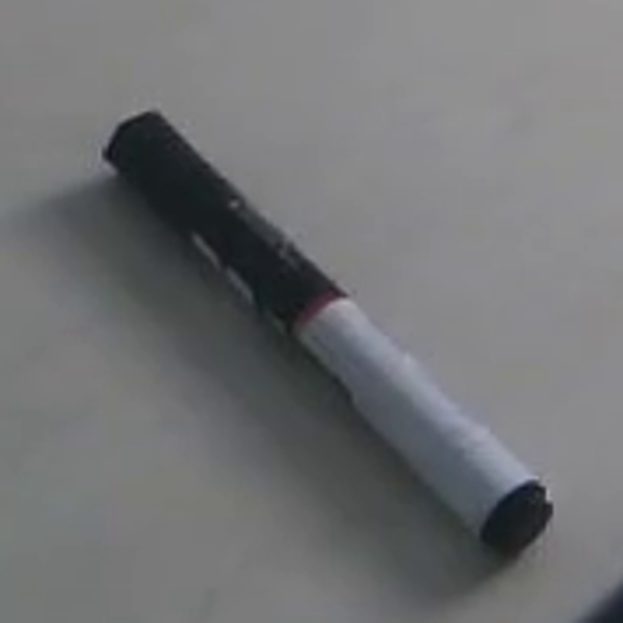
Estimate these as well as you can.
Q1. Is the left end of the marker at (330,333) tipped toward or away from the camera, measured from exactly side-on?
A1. away from the camera

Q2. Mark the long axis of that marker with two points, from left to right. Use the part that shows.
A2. (117,126) and (536,534)

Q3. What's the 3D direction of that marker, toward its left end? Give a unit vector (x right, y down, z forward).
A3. x=-0.59, y=-0.60, z=0.53

